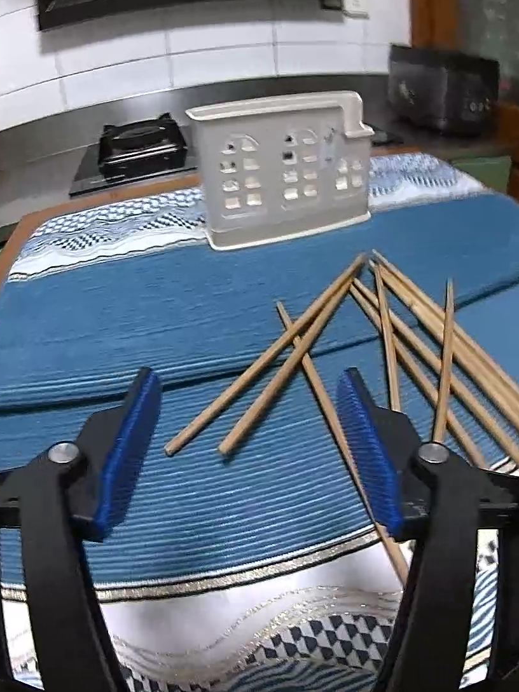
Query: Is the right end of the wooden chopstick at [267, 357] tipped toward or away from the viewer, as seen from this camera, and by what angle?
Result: away by 32 degrees
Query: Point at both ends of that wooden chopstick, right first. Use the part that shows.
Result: [365, 255] and [166, 453]
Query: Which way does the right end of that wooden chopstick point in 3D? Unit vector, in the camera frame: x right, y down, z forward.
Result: x=0.63, y=-0.61, z=0.47
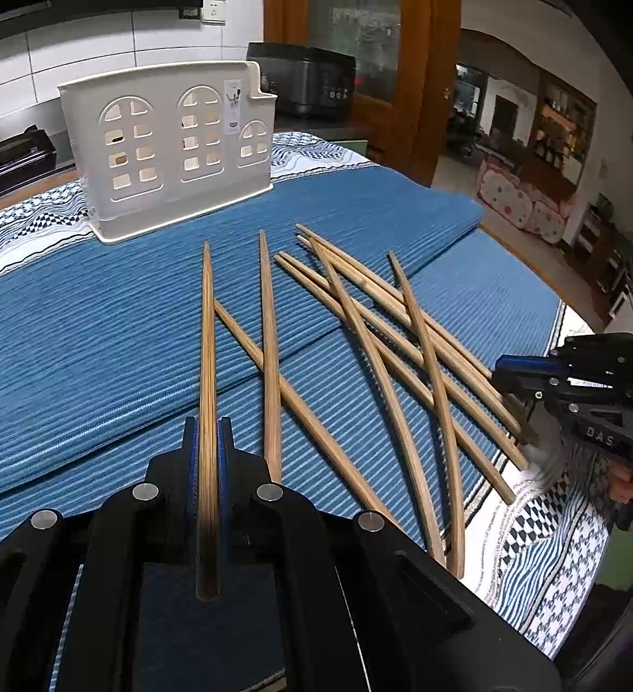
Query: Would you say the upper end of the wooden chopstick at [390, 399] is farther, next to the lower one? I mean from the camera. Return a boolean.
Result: true
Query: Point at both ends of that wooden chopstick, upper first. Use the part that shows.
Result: [312, 240] and [439, 566]
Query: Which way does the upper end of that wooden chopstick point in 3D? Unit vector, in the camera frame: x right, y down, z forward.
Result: x=-0.32, y=-0.81, z=0.49
